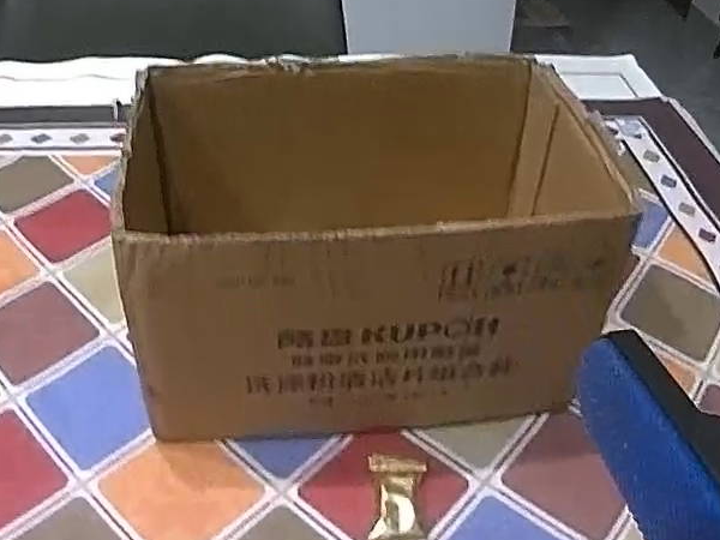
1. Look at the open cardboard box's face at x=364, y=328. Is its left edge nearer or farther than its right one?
Nearer
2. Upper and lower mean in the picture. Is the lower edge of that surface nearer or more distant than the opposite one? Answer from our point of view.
More distant
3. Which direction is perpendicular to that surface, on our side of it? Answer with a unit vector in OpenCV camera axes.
[0.12, 0.70, -0.70]
